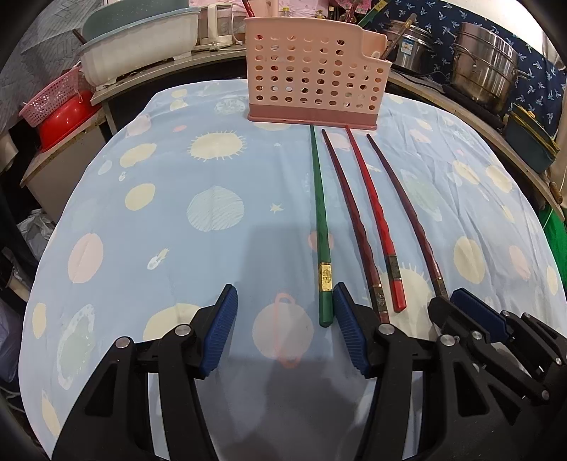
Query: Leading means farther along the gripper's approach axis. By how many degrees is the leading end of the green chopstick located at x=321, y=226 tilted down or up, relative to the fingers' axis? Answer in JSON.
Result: {"direction": "up", "degrees": 37}
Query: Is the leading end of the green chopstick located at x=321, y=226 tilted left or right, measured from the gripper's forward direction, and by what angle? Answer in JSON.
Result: {"direction": "right", "degrees": 4}
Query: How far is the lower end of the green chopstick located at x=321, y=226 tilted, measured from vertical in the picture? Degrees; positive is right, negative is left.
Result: 4
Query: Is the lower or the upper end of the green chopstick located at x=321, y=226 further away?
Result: Upper
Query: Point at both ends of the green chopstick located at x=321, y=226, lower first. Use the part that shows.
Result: x=326, y=327 and x=311, y=125
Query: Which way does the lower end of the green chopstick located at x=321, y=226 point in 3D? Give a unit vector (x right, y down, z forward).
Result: x=-0.05, y=0.79, z=-0.61
